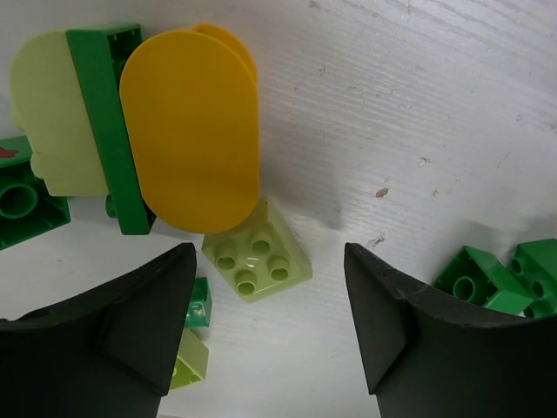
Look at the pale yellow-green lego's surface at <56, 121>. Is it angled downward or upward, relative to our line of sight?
Downward.
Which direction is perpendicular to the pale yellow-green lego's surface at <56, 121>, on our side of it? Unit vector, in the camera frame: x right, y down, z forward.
[0.05, 0.52, -0.86]
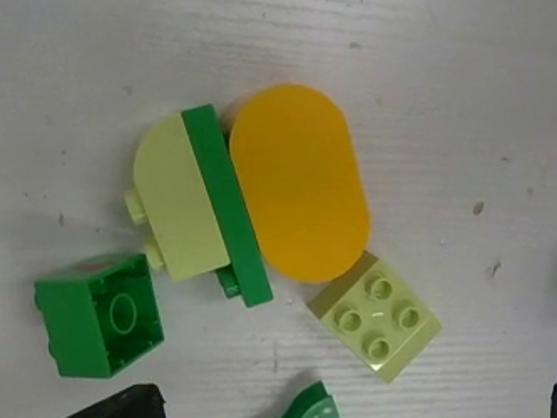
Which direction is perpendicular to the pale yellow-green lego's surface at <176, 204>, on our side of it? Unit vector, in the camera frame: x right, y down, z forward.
[0.19, 0.12, -0.97]
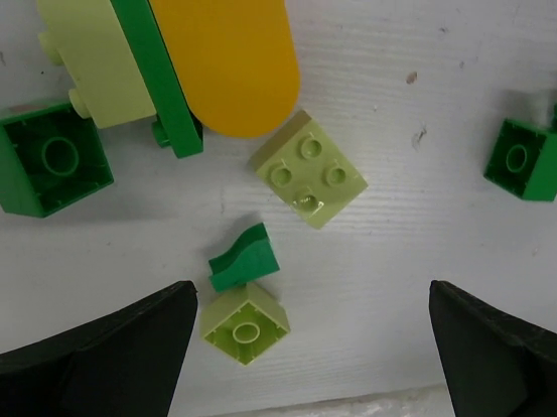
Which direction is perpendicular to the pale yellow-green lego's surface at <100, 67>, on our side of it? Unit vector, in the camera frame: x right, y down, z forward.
[0.16, 0.41, -0.90]
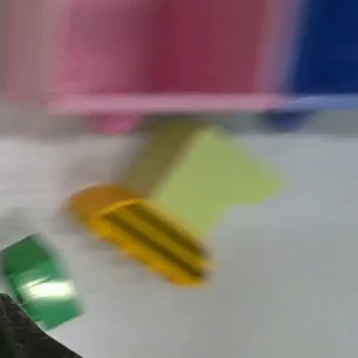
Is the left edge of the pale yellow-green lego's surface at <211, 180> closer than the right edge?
Yes.
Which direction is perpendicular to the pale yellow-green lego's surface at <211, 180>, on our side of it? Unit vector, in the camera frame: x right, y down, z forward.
[0.52, 0.19, -0.84]
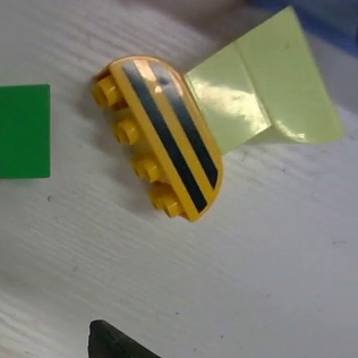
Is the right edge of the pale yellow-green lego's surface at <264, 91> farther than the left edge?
Yes.
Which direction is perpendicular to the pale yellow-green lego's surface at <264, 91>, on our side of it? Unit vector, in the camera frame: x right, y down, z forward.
[0.31, 0.10, -0.95]
